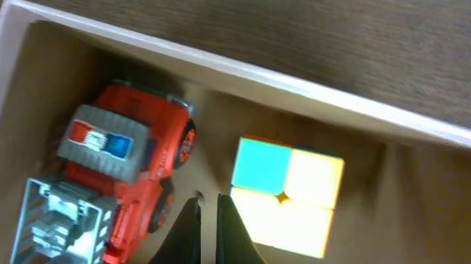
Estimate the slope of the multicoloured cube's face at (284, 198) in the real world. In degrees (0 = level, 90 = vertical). 5°
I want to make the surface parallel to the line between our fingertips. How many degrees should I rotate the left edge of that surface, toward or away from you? turn it 3° toward me
